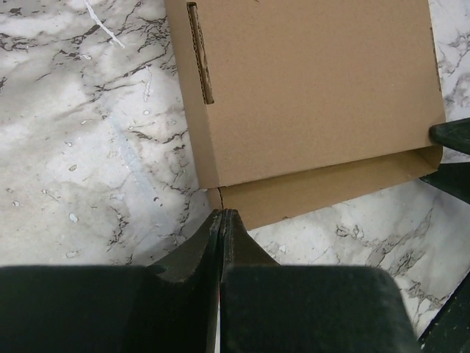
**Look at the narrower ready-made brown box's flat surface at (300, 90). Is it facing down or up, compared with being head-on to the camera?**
Up

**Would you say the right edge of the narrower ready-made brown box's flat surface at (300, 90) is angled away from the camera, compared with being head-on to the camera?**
Yes

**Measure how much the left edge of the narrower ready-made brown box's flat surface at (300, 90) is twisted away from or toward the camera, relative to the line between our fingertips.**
25° toward the camera

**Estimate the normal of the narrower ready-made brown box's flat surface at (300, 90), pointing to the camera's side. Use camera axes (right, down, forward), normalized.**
(0.42, -0.08, -0.90)

